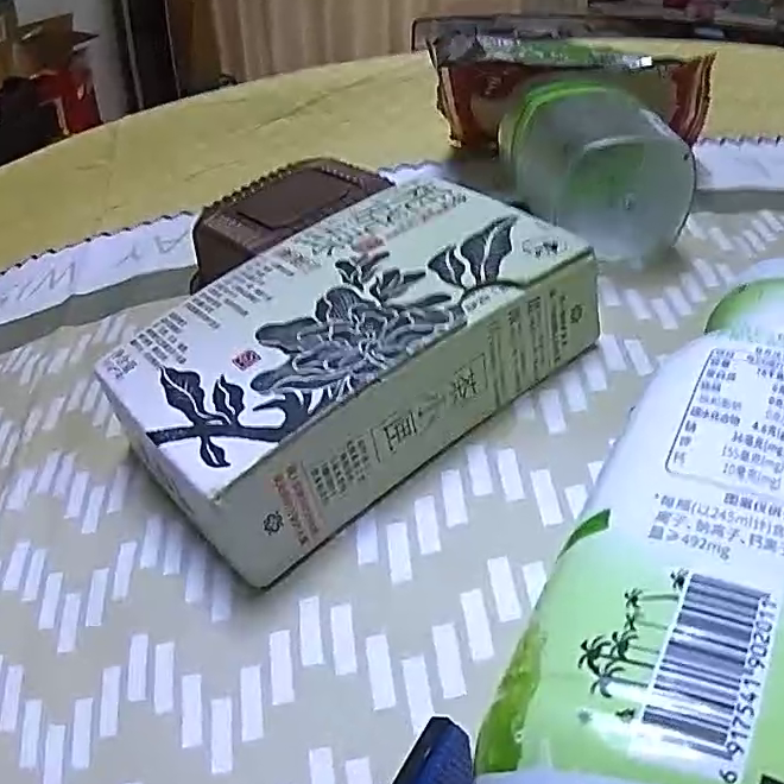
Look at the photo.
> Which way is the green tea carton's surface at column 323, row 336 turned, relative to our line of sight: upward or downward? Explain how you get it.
Normal (right, down, forward): x=-0.13, y=-0.75, z=-0.65
Result: up
